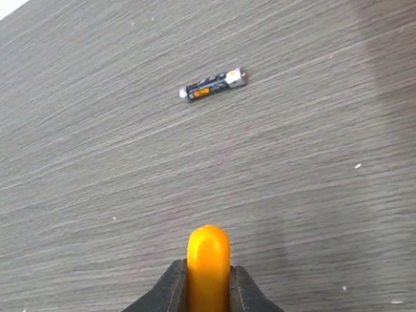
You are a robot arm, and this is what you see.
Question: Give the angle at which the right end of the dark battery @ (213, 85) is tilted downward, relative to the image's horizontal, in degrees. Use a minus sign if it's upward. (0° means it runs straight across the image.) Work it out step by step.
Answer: Ends: right (247, 74); left (179, 96)
Result: -18

